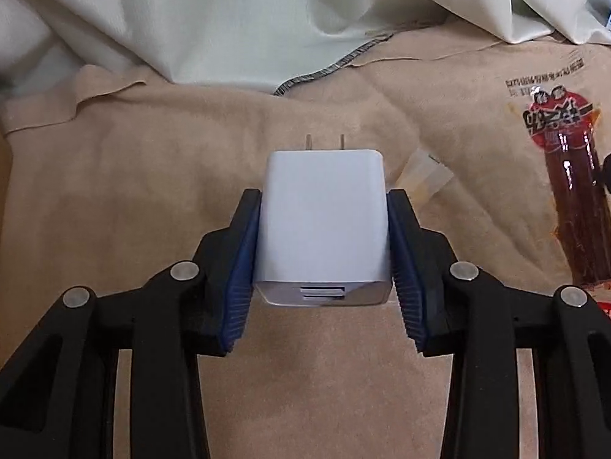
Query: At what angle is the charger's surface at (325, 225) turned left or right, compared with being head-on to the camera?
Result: 2° left
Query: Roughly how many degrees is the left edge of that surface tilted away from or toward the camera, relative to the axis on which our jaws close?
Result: 2° away
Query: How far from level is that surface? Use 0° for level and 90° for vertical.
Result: 6°
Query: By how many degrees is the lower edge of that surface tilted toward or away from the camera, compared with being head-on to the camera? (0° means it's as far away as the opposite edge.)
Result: 23° toward
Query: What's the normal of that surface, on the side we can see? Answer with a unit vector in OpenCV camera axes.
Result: x=-0.07, y=-0.39, z=-0.92
